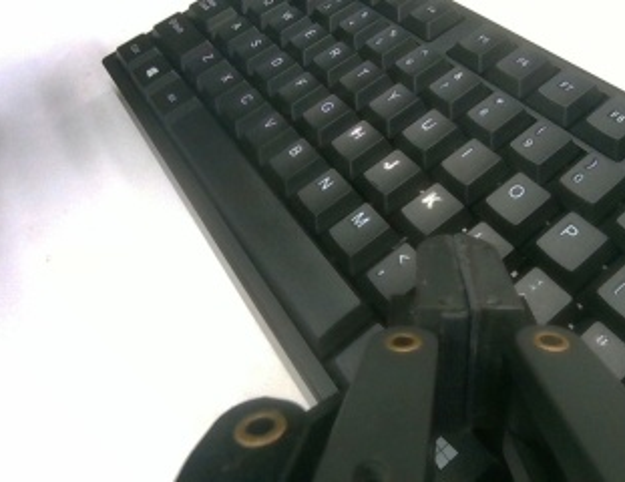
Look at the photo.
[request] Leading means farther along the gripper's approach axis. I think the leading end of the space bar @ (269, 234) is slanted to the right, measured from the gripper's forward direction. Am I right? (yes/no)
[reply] no
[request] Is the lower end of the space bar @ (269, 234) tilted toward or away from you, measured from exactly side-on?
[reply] toward
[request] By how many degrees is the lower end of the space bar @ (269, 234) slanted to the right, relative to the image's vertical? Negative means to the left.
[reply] 36
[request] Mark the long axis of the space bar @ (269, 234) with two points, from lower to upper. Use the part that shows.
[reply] (347, 339) and (182, 115)
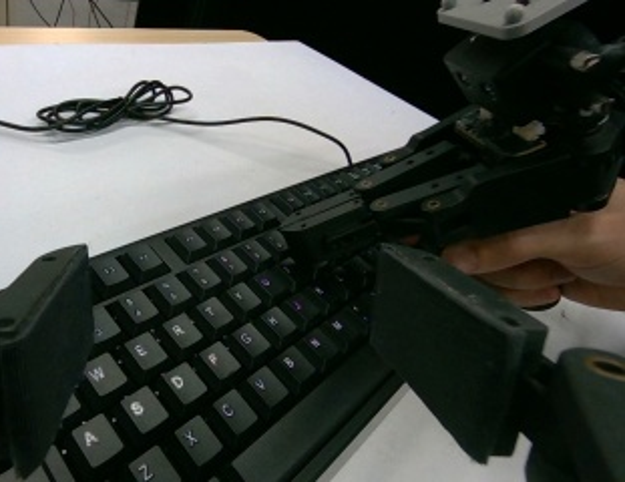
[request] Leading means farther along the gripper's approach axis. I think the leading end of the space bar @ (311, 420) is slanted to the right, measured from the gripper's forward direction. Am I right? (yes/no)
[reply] yes
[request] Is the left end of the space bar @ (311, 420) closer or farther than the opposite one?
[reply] closer
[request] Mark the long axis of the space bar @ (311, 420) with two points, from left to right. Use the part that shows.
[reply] (240, 481) and (381, 361)
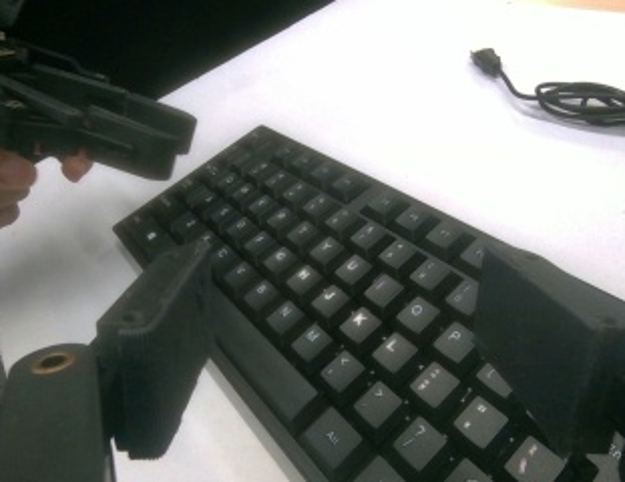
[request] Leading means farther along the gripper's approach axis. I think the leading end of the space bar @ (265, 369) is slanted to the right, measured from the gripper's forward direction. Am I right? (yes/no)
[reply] no
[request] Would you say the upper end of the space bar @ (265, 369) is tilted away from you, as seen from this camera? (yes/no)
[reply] yes
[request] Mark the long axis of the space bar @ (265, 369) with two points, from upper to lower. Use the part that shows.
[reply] (223, 320) and (309, 419)
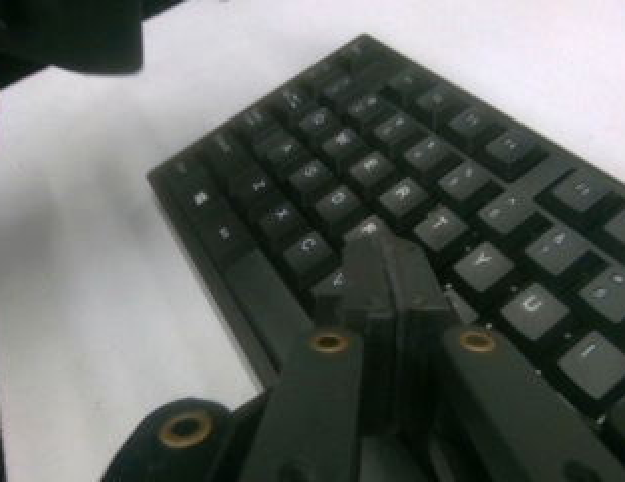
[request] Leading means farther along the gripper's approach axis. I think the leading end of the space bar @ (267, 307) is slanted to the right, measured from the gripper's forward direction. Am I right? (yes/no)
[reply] no
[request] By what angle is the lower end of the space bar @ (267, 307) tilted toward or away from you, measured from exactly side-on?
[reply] toward by 33°
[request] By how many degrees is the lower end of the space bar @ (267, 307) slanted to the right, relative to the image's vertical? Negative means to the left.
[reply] 29
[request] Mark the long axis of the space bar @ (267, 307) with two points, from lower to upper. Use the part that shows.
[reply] (295, 357) and (240, 257)
